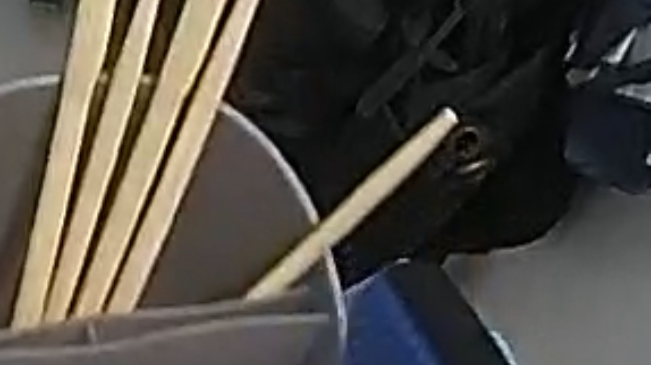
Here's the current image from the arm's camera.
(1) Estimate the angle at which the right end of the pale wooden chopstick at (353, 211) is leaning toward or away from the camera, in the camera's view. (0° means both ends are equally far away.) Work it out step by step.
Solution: Ends: right (454, 114); left (249, 306)
Axis, left to right (right, down, forward): [0.66, -0.63, -0.41]
Result: 25 deg toward
